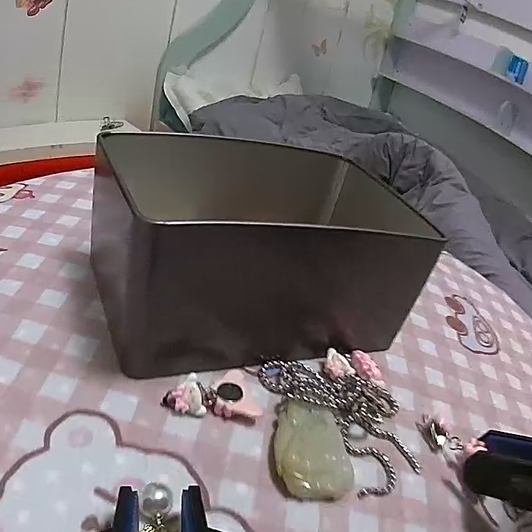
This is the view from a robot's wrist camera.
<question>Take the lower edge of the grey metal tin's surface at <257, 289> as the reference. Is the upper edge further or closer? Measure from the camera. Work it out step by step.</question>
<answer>Normal (right, down, forward): [0.42, 0.57, -0.71]
Result: closer</answer>
